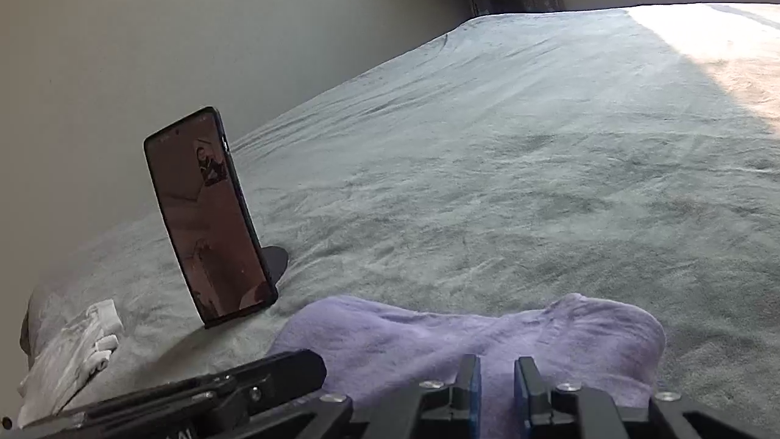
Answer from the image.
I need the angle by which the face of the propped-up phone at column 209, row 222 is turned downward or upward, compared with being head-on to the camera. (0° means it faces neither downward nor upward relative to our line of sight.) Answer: 9 deg downward
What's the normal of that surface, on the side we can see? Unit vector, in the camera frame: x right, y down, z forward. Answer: (-0.06, 0.13, -0.99)
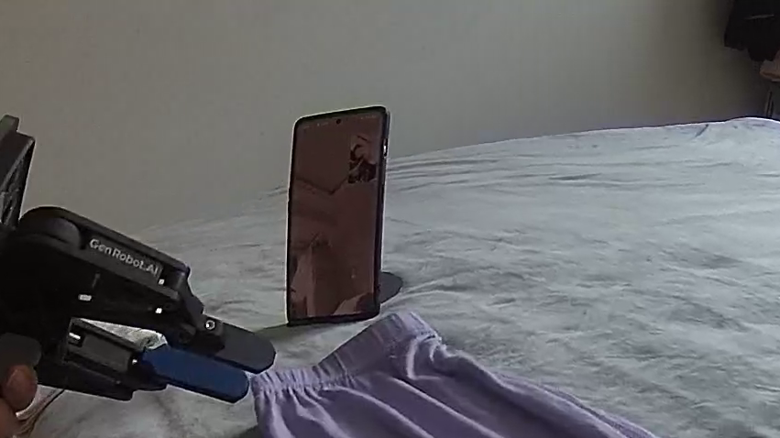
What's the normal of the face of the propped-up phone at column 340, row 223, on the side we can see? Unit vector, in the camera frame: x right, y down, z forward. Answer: (-0.32, -0.09, -0.94)
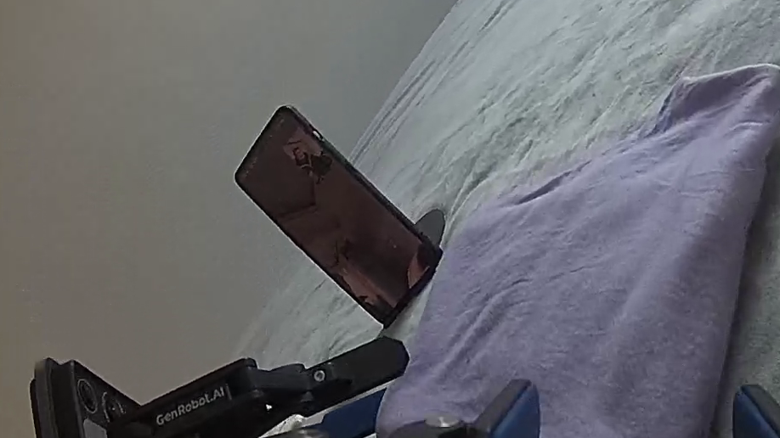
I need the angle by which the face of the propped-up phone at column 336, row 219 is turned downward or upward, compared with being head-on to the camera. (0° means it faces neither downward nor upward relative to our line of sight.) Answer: 16 deg downward
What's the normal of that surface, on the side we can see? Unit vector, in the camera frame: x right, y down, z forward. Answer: (-0.33, 0.25, -0.91)
